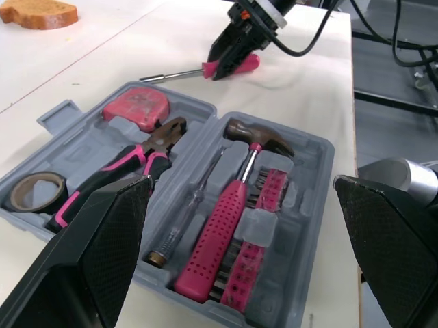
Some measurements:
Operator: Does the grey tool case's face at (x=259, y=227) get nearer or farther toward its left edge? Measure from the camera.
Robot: nearer
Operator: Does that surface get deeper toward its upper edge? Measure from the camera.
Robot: yes
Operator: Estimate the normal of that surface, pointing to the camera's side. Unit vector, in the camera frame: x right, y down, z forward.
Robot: x=0.10, y=-0.68, z=-0.73
